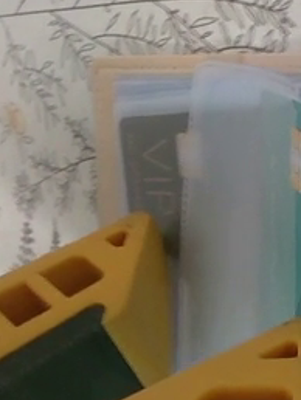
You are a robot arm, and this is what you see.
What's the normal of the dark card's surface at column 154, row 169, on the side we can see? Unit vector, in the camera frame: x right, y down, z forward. [-0.75, 0.14, -0.65]
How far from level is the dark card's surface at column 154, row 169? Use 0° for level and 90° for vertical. 8°
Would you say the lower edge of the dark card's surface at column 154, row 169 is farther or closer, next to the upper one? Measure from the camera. Farther
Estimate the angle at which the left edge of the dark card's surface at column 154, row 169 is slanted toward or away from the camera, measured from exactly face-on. Away by 49°
